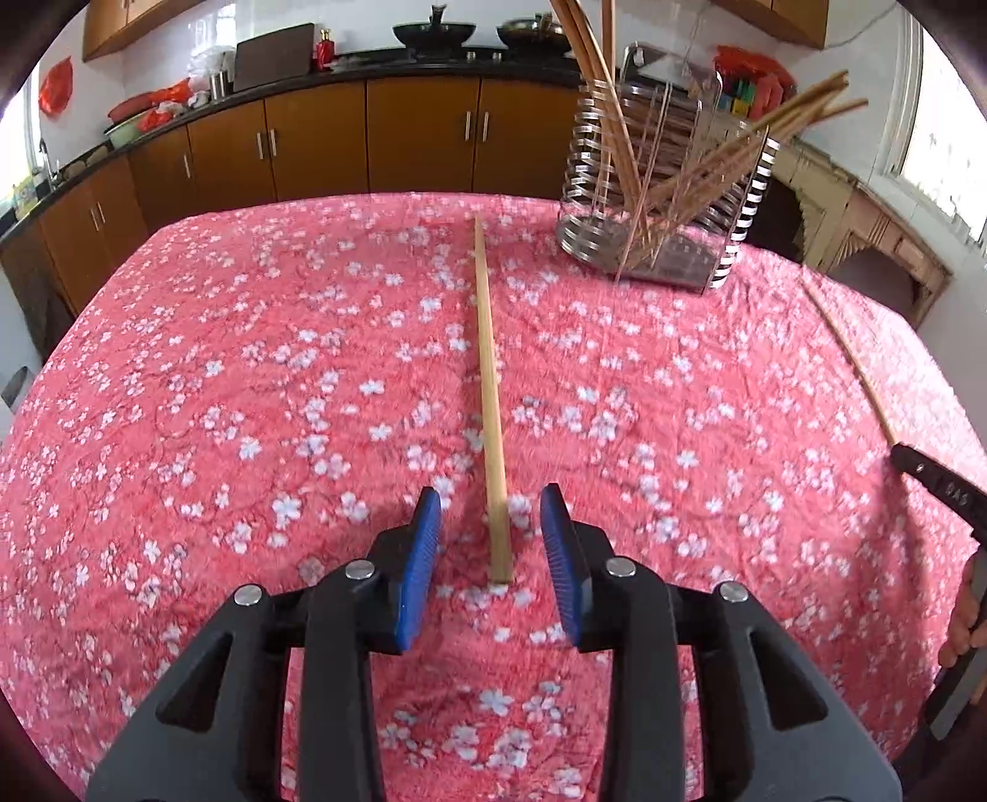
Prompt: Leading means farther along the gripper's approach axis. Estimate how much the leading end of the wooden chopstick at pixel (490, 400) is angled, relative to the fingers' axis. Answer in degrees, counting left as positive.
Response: 4

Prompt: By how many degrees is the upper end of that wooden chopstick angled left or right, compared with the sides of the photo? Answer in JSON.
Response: {"direction": "left", "degrees": 4}

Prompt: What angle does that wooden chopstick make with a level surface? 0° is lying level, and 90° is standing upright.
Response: 1°.

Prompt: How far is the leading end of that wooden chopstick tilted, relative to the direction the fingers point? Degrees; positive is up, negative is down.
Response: 36

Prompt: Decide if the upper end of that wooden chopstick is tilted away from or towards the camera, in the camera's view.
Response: Away.

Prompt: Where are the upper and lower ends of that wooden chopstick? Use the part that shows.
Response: (478, 216) and (503, 583)

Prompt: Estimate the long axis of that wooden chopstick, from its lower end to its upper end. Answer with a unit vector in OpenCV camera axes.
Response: (-0.06, -0.78, 0.62)

